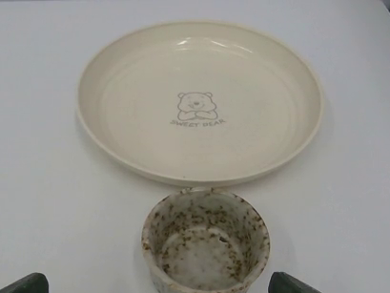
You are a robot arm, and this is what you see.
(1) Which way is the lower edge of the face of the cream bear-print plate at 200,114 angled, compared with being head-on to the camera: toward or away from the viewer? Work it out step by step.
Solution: Normal (right, down, forward): [0.04, -0.70, -0.72]
Result: Toward the viewer.
